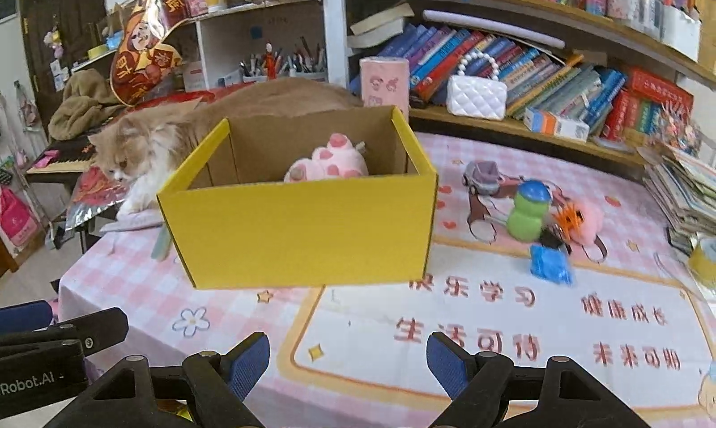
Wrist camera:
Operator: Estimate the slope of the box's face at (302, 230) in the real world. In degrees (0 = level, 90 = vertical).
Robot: 89 degrees
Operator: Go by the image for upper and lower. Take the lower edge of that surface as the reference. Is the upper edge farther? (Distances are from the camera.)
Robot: no
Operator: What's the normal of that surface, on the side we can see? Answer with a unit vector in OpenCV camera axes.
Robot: (0.05, 0.56, -0.82)
